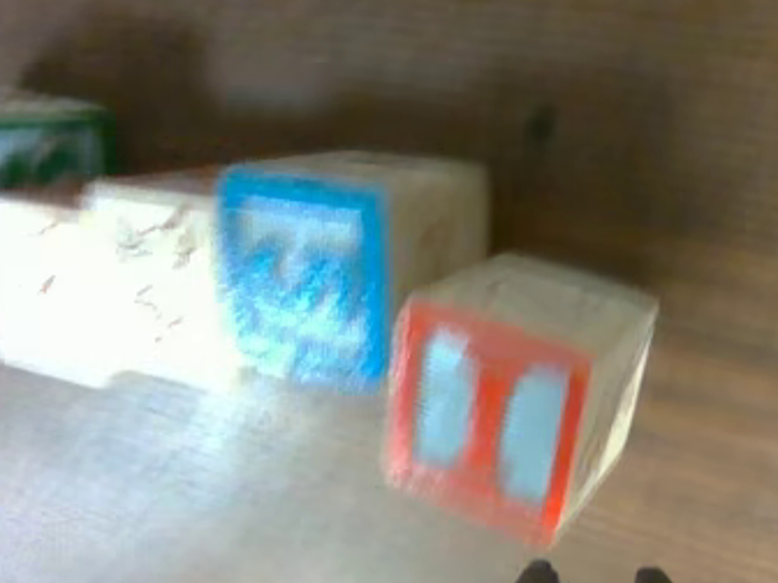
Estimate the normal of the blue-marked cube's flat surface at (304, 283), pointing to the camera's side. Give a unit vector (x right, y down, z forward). [-0.57, 0.23, -0.79]
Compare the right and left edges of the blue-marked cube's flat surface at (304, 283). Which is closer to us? The right edge.
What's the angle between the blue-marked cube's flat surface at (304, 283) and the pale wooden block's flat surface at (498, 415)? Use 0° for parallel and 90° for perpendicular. 1°.
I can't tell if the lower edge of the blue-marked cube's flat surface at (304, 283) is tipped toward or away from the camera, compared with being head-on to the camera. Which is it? Away from the camera.
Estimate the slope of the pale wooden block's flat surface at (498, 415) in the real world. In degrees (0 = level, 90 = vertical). 2°.
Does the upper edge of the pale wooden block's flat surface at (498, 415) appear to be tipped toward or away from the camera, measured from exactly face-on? Toward the camera.
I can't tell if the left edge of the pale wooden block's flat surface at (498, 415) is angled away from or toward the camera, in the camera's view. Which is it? Away from the camera.
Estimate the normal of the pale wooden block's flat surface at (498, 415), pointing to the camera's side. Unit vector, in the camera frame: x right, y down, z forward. [-0.58, 0.21, -0.79]
